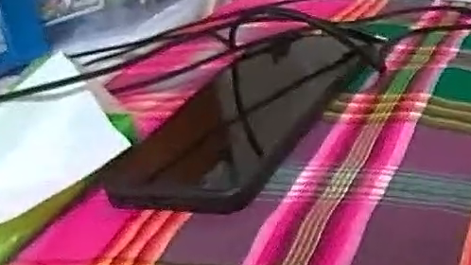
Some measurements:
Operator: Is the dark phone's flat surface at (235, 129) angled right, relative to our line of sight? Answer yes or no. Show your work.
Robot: Normal (right, down, forward): (-0.17, -0.87, -0.47)
Result: no
